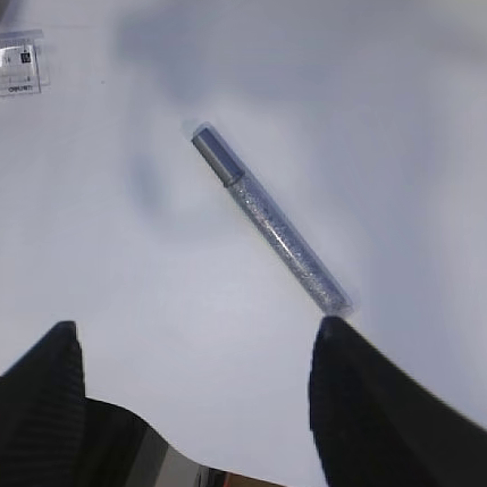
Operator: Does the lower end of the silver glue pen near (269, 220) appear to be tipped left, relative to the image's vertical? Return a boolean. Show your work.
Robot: Ends: lower (344, 314); upper (197, 129)
Result: False
